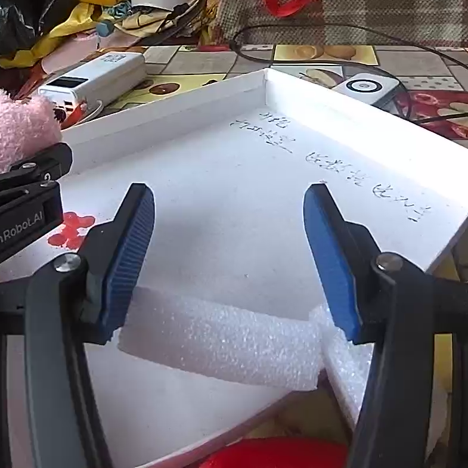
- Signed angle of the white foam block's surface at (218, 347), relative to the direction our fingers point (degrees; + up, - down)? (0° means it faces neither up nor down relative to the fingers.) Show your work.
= Normal (right, down, forward): x=0.09, y=-0.15, z=-0.99
Fingers: x=-0.02, y=-0.59, z=0.81
Result: 44
